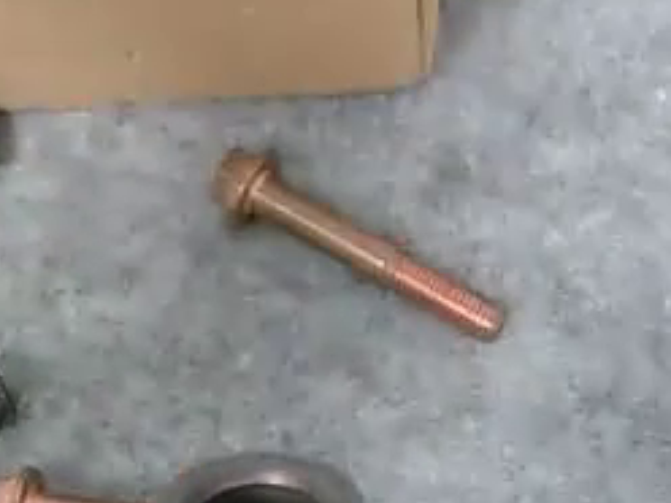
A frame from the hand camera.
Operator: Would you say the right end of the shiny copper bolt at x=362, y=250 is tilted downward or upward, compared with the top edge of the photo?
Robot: Down.
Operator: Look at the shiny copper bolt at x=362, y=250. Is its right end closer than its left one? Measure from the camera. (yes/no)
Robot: Yes.
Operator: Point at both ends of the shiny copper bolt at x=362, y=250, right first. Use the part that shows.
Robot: x=502, y=329 and x=218, y=170
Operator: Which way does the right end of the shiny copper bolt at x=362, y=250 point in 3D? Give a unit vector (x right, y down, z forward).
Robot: [0.86, 0.47, -0.19]
